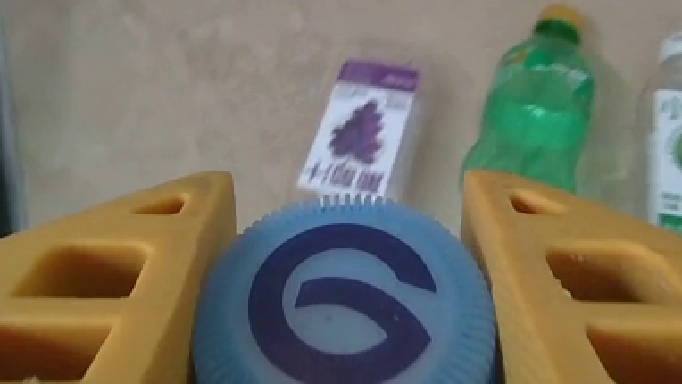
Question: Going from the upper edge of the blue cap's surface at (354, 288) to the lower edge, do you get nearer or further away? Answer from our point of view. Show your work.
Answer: Normal (right, down, forward): [-0.02, -0.61, -0.79]
Result: Nearer

